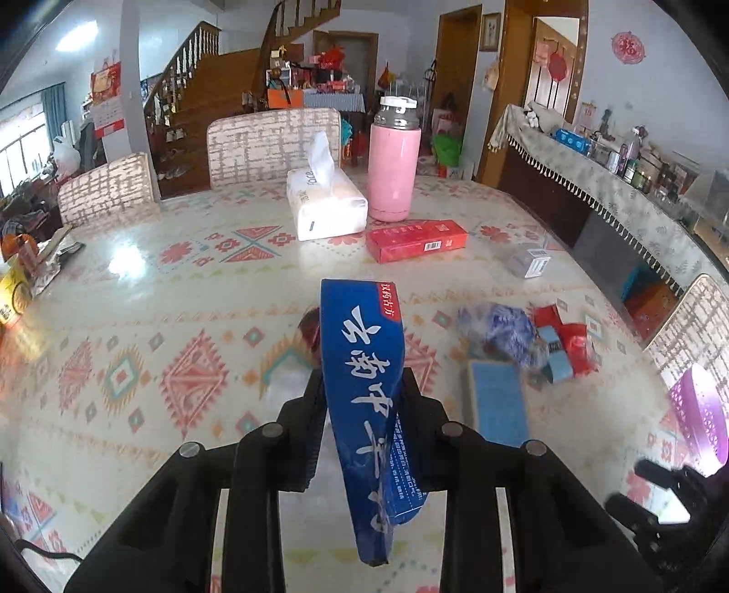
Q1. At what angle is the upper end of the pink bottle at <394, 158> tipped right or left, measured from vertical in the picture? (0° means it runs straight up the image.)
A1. Right by 6°

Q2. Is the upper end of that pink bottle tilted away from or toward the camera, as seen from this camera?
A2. Toward

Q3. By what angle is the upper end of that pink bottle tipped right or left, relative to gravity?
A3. 0°

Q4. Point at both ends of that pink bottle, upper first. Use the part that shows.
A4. <399, 96> and <387, 221>

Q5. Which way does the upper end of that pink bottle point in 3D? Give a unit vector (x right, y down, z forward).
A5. (0.06, -0.76, -0.65)

